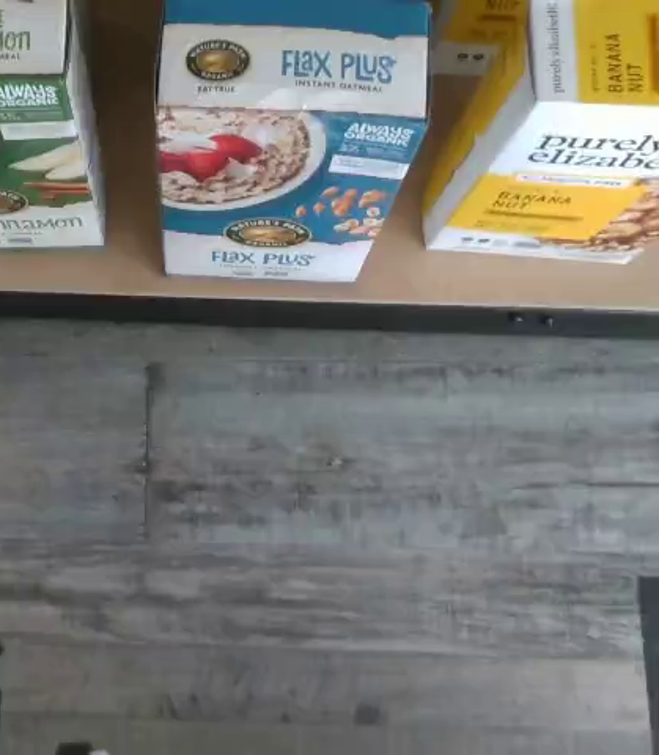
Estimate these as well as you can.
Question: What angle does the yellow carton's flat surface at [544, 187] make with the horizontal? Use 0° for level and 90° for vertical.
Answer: 89°

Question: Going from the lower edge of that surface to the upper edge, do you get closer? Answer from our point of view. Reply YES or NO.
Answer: YES

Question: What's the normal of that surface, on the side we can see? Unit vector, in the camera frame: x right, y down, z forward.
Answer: [-0.06, 0.97, -0.23]

